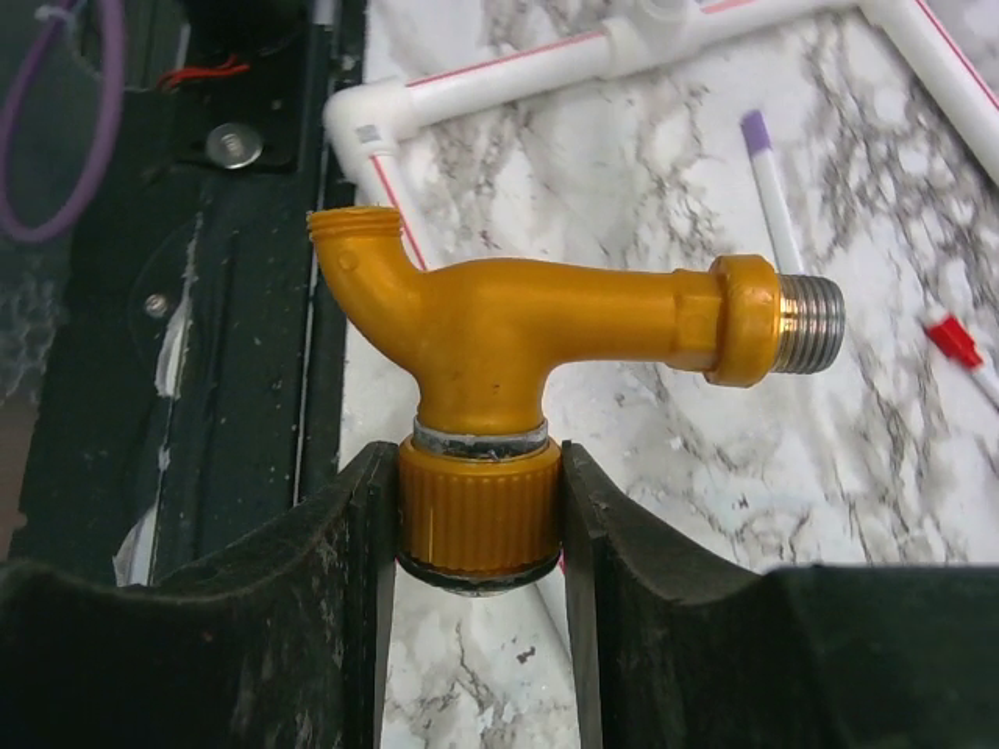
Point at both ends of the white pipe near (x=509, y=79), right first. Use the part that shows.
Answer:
(x=610, y=52) and (x=412, y=105)
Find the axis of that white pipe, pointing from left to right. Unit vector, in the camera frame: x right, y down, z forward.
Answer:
x=0.91, y=-0.35, z=0.21
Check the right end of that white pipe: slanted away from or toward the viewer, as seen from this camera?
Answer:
Away
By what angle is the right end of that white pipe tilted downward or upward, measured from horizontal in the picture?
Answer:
Up by 15 degrees
